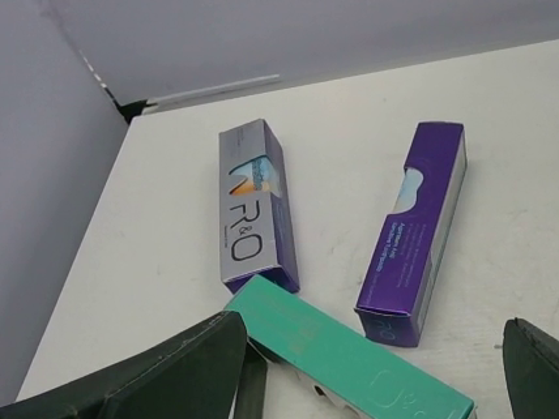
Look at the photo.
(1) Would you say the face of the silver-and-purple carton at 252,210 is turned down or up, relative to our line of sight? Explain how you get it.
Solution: Normal (right, down, forward): (-0.37, -0.65, -0.66)
Result: up
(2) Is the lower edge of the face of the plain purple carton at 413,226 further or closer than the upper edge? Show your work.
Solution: Normal (right, down, forward): (-0.32, -0.65, -0.69)
Result: closer
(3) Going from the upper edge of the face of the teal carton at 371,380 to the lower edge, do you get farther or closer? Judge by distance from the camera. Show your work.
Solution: Normal (right, down, forward): (-0.37, -0.63, -0.69)
Result: closer
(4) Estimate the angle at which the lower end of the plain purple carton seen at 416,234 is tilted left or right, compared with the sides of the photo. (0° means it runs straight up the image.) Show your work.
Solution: Ends: lower 383,343; upper 450,122
Result: left by 17°
